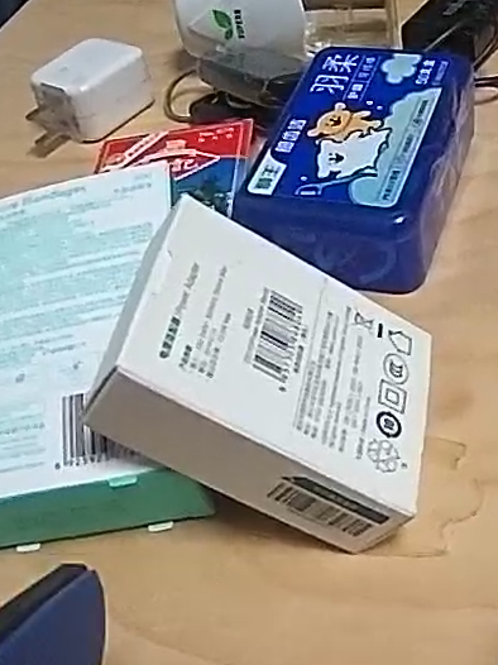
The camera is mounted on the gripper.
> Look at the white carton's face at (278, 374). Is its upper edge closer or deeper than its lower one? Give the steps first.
Normal (right, down, forward): (0.47, -0.51, -0.72)
Result: Deeper
